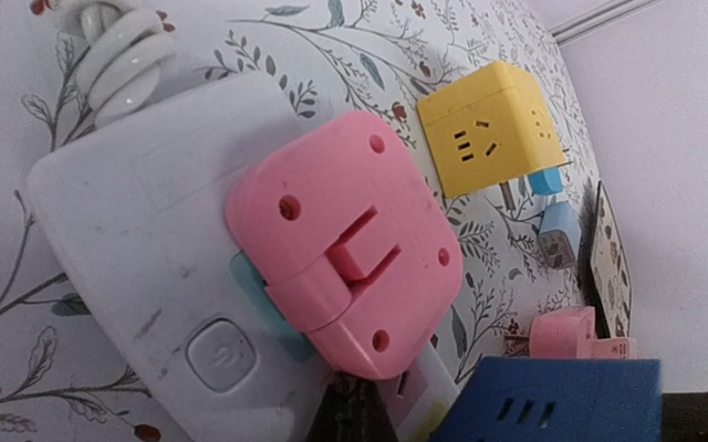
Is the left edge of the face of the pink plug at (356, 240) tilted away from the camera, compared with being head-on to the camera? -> Nope.
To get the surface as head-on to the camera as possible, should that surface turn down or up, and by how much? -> Turn it down by 13°.
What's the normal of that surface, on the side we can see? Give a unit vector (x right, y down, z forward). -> (0.62, -0.22, -0.76)
